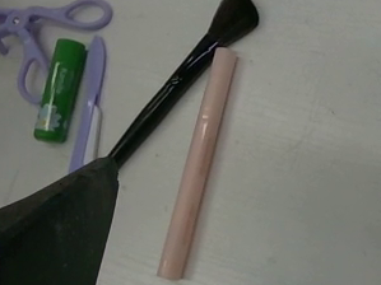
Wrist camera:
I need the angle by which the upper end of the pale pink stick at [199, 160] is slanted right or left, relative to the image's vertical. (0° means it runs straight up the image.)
15° right
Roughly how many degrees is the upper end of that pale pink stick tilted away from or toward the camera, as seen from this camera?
5° away from the camera
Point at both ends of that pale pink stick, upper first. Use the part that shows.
[228, 49] and [168, 278]
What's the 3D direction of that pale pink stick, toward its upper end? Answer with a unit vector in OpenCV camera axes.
(0.25, -0.96, 0.11)
